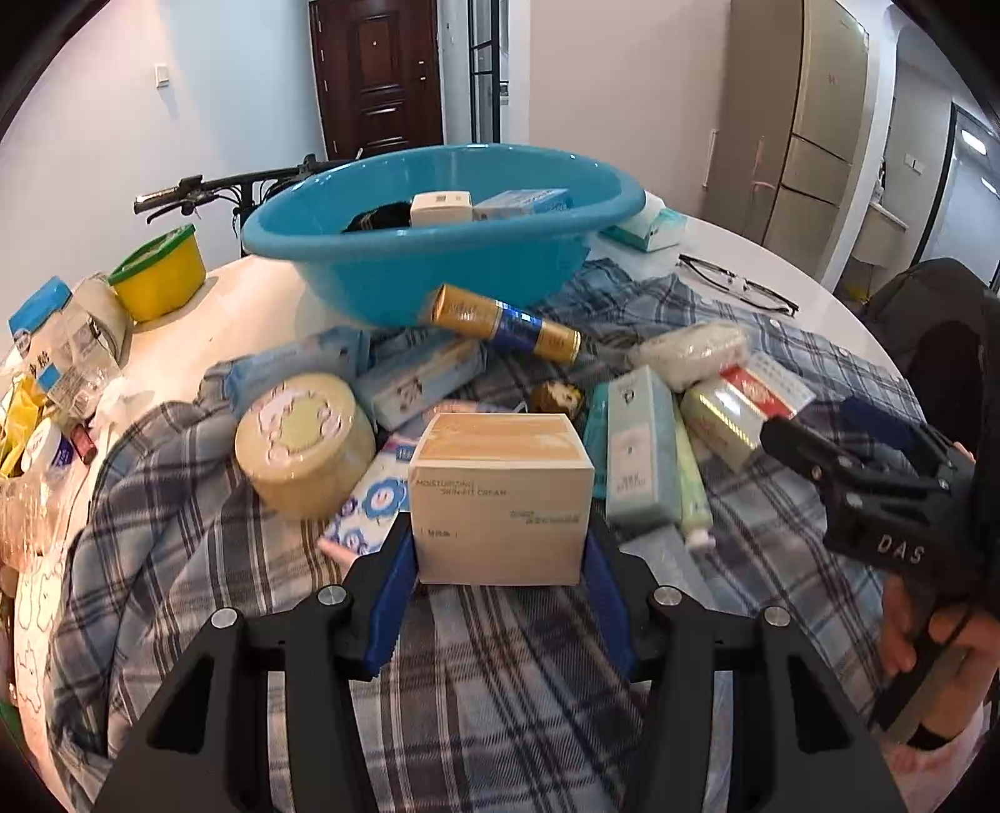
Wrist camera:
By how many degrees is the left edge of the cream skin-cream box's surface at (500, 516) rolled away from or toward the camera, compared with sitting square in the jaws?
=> 0 degrees.
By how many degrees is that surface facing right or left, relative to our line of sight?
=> Right by 1 degree.
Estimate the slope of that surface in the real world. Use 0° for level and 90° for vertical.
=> 51 degrees.
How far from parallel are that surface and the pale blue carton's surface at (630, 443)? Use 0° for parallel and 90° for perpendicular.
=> 67 degrees.
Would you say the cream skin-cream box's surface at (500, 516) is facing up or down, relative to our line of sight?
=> Down.
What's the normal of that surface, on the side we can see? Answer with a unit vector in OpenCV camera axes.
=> x=0.01, y=0.15, z=-0.99
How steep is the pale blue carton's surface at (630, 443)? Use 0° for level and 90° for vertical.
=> 47 degrees.
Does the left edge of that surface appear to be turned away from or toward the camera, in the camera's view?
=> Away.
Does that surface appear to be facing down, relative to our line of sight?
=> No.
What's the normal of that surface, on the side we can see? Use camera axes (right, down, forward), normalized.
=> x=-0.73, y=-0.49, z=-0.47
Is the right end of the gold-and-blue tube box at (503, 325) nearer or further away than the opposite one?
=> Further away.
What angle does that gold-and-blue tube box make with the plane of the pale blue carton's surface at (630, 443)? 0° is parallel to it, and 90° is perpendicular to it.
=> 73 degrees.
